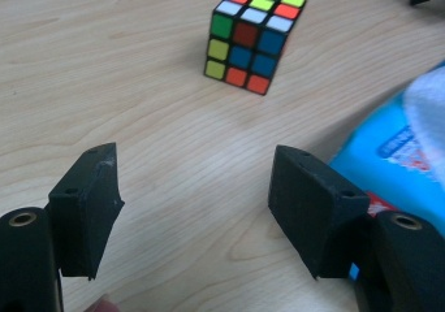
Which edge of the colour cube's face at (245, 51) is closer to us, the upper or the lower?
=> Upper
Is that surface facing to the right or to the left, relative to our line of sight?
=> Left
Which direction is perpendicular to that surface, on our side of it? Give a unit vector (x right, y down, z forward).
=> [-0.34, 0.71, -0.62]
